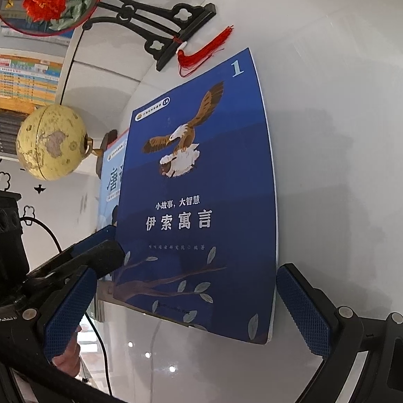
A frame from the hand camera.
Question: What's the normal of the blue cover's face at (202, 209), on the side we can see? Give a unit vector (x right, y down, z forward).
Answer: (-0.61, -0.21, -0.76)

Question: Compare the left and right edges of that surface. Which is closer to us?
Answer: Right

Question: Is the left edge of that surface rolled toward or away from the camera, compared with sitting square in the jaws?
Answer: Away

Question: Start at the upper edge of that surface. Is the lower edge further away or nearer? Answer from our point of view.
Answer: Nearer

